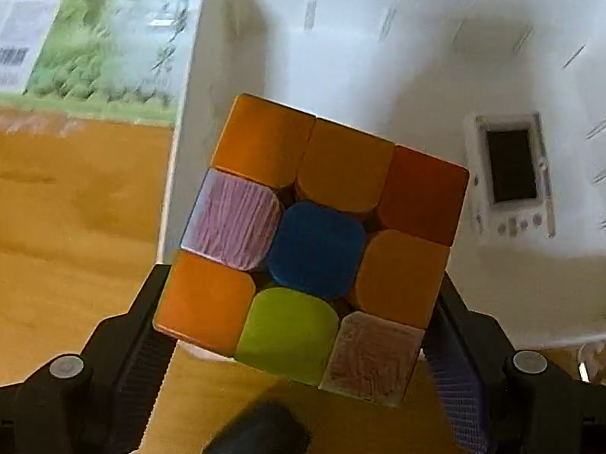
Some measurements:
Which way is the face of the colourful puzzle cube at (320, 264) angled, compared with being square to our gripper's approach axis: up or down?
Up
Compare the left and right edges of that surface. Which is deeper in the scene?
The right edge
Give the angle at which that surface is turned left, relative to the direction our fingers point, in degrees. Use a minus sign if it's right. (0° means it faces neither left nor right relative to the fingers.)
-10
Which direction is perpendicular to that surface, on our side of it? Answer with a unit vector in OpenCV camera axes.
(0.19, -0.05, -0.98)
